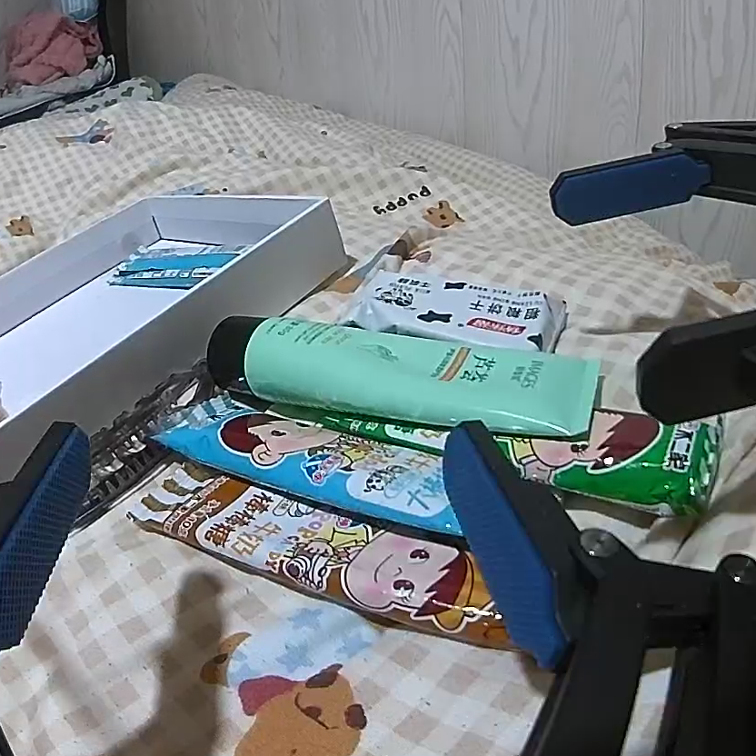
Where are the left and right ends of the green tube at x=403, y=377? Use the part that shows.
x=208, y=349 and x=596, y=398

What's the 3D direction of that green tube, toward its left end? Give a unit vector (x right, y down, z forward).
[-0.93, -0.13, 0.35]

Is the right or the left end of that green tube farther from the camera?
the left end

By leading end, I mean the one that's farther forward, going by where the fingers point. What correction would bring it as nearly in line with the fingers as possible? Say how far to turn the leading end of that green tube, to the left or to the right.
turn it to the right by 57°

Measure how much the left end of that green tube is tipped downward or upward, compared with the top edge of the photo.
upward by 7°

